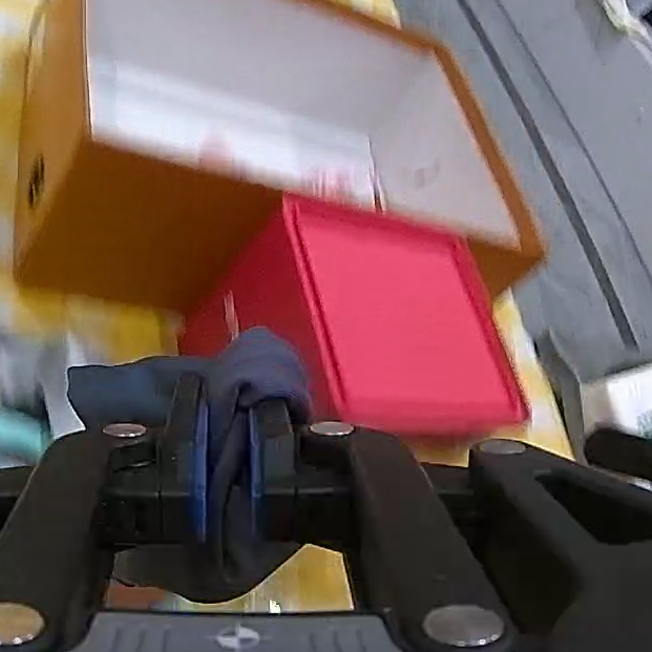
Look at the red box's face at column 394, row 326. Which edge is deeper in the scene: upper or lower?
the upper edge
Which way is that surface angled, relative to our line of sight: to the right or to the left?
to the right
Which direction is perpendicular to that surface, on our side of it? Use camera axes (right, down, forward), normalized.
[0.53, -0.54, -0.65]
